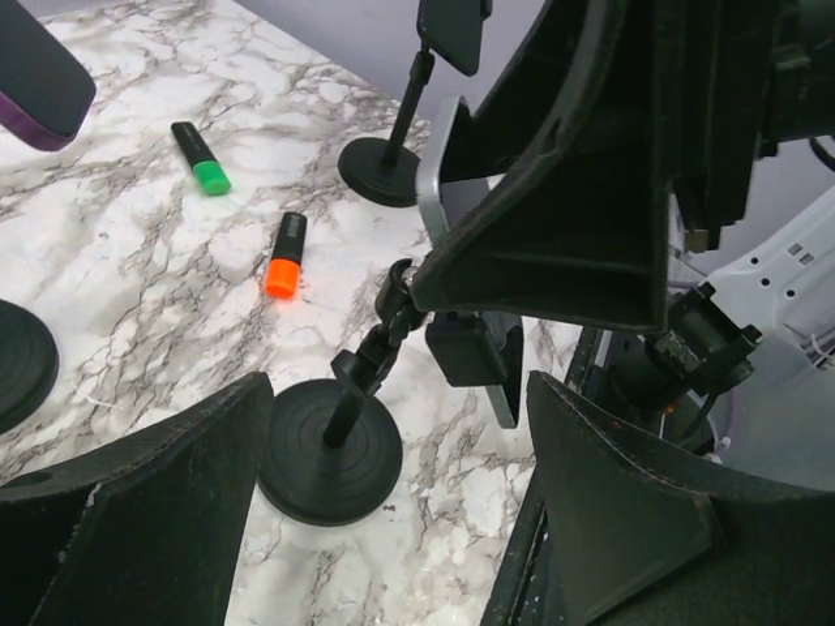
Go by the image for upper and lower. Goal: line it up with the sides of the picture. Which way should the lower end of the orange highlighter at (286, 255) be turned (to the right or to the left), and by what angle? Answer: turn it to the right by 12 deg
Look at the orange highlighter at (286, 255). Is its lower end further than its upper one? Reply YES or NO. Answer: NO
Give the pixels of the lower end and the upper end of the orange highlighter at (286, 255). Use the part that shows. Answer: (278, 297) and (295, 212)
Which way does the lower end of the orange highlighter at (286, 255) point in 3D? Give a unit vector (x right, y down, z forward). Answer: x=0.03, y=0.75, z=-0.66
